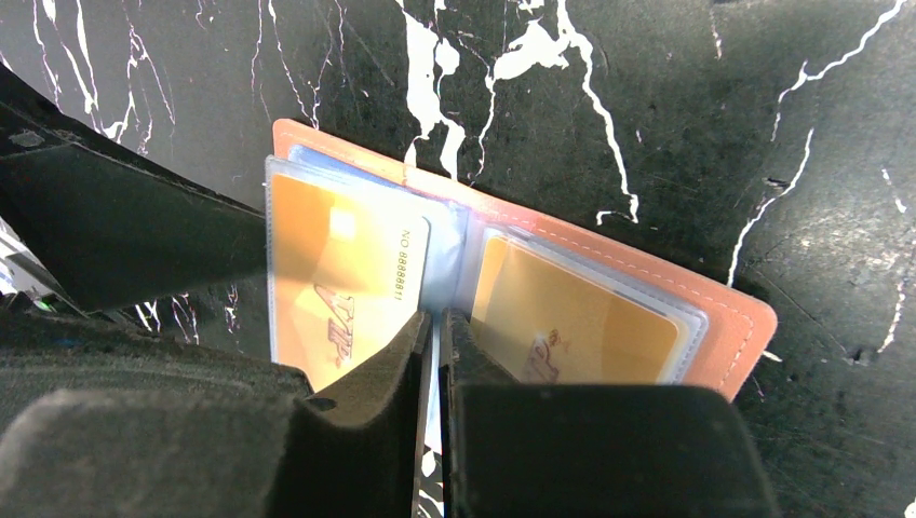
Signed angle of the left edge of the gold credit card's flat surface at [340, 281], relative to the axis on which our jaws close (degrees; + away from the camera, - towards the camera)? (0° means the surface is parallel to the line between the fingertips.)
26

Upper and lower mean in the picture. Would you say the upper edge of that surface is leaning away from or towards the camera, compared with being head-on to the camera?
towards the camera

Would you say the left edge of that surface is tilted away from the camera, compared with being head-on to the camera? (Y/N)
Y

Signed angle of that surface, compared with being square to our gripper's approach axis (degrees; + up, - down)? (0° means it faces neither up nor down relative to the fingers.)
26

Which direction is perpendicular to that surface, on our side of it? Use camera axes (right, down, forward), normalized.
x=-0.43, y=0.35, z=-0.83

